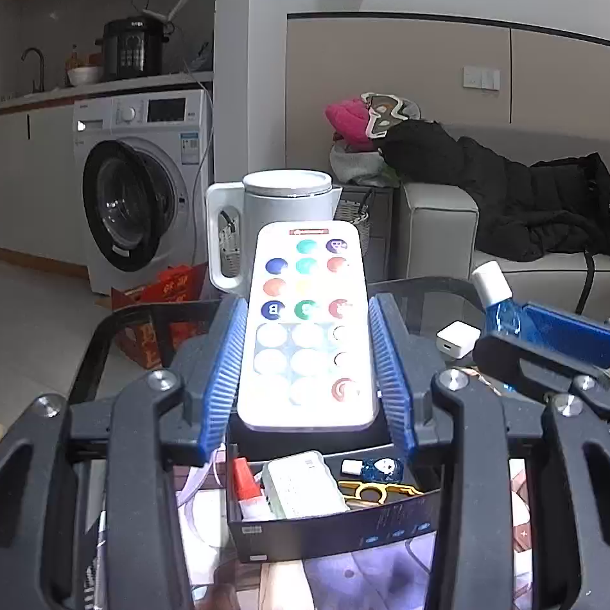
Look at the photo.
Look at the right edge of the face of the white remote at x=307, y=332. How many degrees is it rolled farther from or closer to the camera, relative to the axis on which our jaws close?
closer to the camera by 6 degrees
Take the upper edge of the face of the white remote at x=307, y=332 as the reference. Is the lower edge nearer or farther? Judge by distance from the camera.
nearer
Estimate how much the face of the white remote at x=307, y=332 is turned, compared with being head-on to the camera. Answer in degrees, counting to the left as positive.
6
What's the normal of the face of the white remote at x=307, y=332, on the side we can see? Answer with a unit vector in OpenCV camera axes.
(-0.09, -0.59, -0.80)
